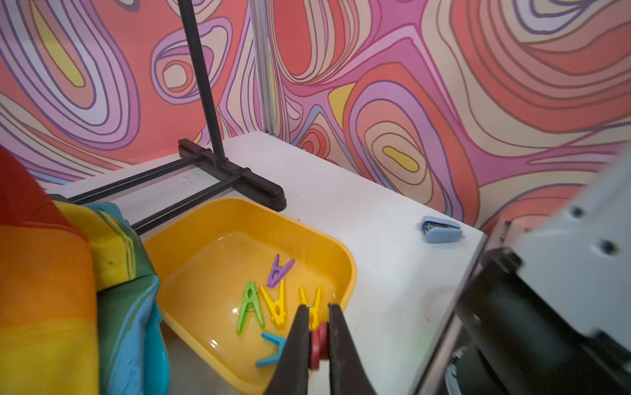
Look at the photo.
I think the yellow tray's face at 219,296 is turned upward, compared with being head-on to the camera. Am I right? Yes
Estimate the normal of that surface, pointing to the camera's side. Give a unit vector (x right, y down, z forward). [0.04, -0.82, -0.58]
